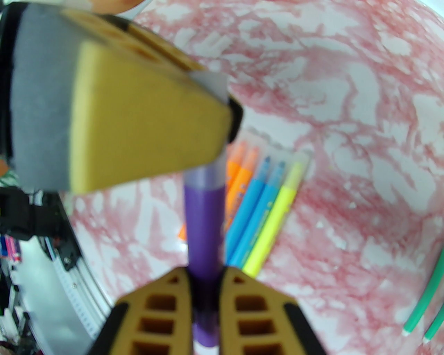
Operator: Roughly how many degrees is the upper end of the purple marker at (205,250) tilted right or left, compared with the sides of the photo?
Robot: 0 deg
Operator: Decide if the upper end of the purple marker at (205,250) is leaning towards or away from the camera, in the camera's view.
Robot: towards
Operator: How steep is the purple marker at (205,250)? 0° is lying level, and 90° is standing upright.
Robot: 22 deg
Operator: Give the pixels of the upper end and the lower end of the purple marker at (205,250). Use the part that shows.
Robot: (205,149) and (206,346)
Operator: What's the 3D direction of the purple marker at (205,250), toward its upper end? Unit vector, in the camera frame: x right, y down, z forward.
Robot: [0.01, -0.98, -0.22]
